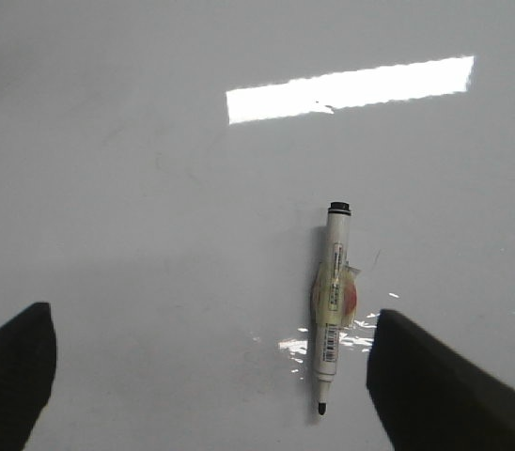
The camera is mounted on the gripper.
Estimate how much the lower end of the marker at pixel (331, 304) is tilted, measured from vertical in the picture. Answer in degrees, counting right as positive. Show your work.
Ends: lower (320, 414); upper (342, 202)
Result: -6
